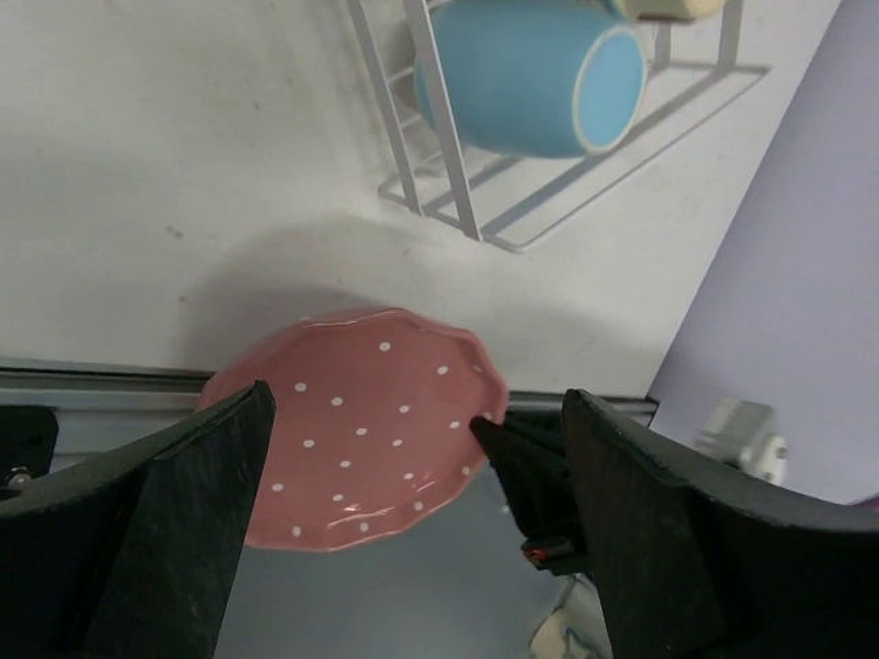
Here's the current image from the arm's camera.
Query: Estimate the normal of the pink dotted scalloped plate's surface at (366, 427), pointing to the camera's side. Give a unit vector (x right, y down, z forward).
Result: (0.36, 0.54, -0.76)
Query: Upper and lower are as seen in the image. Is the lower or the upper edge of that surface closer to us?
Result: The upper edge.
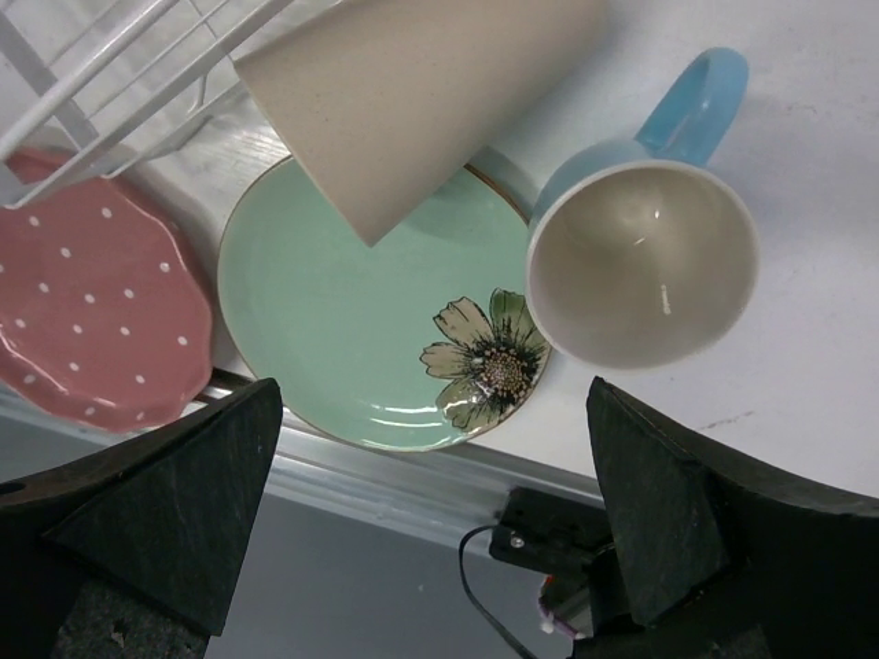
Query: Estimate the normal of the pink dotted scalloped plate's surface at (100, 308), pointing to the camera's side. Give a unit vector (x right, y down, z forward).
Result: (-0.16, 0.44, -0.88)
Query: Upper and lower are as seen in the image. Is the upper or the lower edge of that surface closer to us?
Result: The upper edge.
